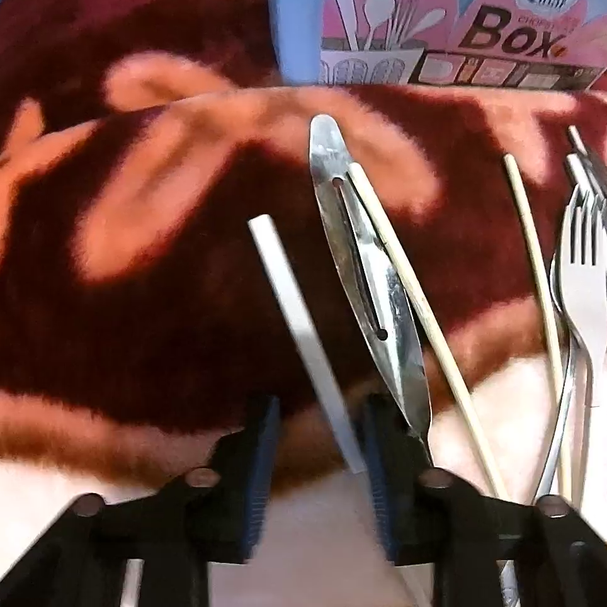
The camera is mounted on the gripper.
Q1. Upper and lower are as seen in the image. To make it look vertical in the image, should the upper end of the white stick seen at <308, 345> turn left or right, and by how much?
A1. Turn it 22° right.

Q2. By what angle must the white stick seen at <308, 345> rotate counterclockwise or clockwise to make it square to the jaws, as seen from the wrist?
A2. Turn it 23° clockwise.

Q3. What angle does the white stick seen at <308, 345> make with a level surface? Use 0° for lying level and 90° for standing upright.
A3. 3°.

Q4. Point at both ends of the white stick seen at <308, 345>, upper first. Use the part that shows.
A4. <258, 216> and <361, 472>

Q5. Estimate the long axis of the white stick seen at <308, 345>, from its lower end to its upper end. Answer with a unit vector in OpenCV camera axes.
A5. [-0.37, -0.93, 0.09]

